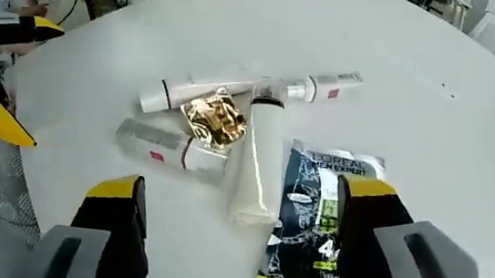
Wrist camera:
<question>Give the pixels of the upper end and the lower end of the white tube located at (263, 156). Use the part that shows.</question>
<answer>(269, 87) and (255, 225)</answer>
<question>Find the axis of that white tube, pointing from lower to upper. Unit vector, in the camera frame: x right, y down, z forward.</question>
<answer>[0.12, -0.82, 0.55]</answer>
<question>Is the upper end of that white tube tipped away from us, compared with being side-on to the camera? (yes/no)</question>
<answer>yes</answer>
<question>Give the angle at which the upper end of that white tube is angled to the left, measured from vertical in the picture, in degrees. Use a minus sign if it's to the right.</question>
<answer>-6</answer>
